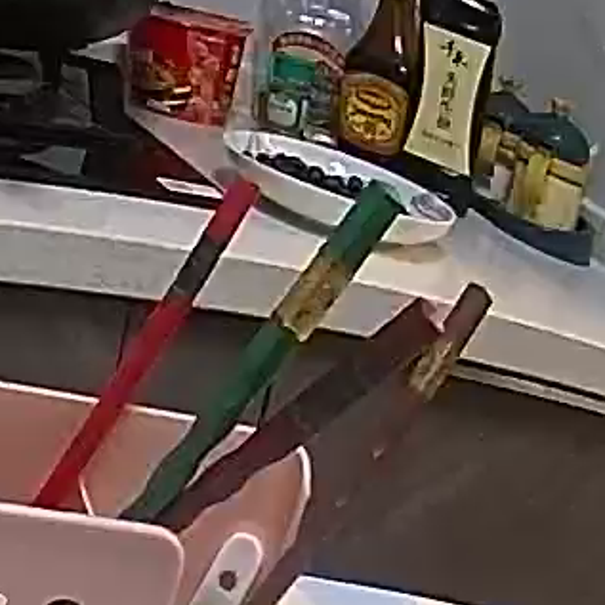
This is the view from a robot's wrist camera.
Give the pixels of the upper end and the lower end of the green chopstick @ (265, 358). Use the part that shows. (389, 188) and (133, 525)
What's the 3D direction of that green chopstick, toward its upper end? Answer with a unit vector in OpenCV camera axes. [0.62, -0.76, -0.18]
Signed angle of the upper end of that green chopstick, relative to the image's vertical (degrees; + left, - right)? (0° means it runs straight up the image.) -37
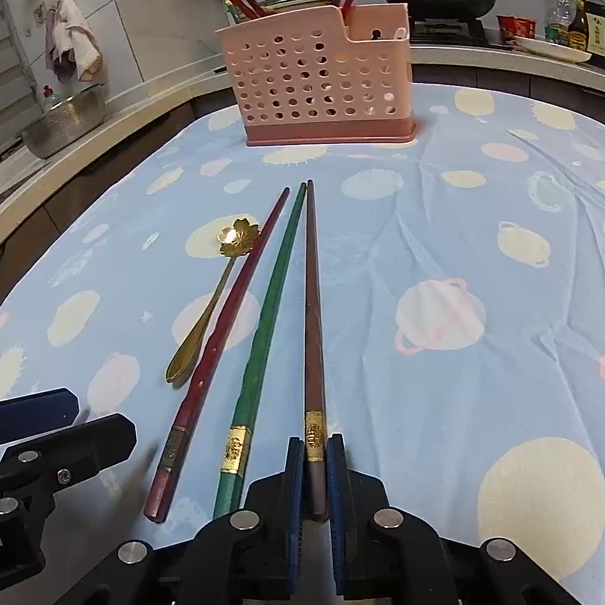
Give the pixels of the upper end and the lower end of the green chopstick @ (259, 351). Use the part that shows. (304, 183) and (223, 520)
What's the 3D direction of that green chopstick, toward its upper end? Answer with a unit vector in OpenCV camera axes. [0.12, -0.70, 0.71]
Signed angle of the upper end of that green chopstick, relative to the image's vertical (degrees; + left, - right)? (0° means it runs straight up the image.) -13
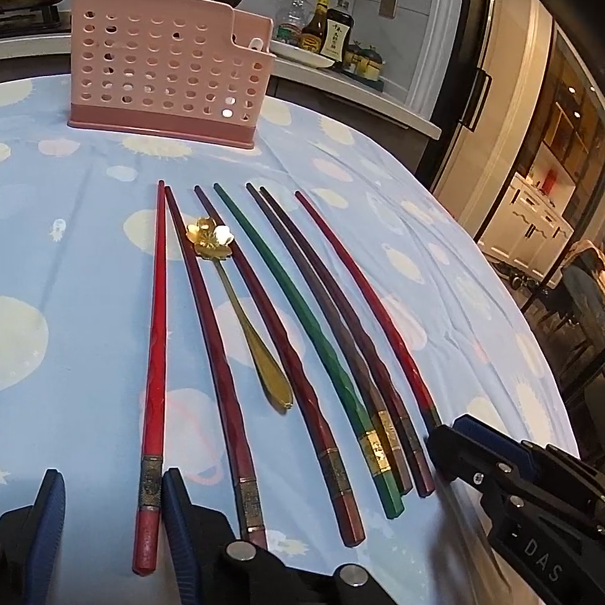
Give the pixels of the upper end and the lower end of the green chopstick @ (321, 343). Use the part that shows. (215, 183) and (396, 517)
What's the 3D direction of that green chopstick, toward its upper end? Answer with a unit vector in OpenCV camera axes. [-0.45, -0.72, 0.53]
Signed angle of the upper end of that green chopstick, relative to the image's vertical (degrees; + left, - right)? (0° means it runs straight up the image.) 28
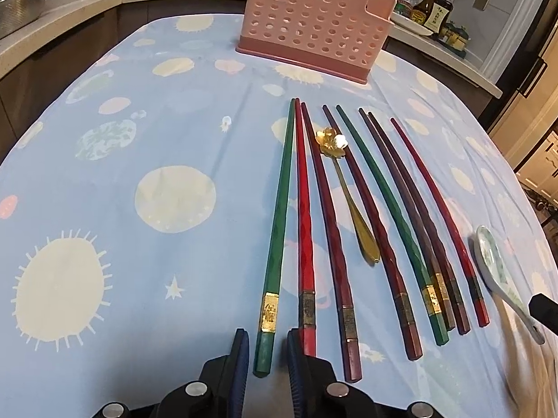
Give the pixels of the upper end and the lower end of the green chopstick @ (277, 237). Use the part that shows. (293, 99) and (260, 377)
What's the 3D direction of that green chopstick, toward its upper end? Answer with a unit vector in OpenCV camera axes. [0.09, -0.76, 0.65]
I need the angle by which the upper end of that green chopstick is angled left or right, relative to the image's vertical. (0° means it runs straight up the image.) 7 degrees right.
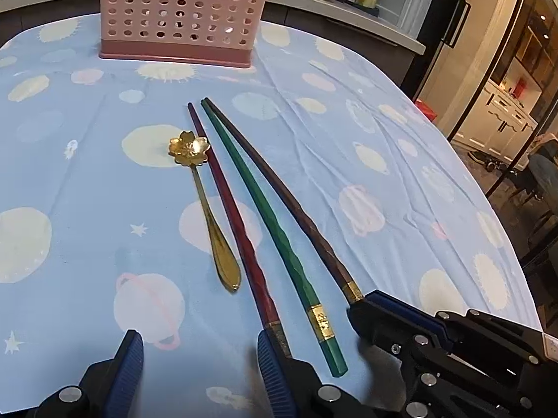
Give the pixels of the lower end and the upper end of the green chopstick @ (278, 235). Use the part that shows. (342, 375) and (201, 100)
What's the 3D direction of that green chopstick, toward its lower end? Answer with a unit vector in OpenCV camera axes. [0.42, 0.75, -0.52]
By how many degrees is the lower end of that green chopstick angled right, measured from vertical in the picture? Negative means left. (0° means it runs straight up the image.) 27
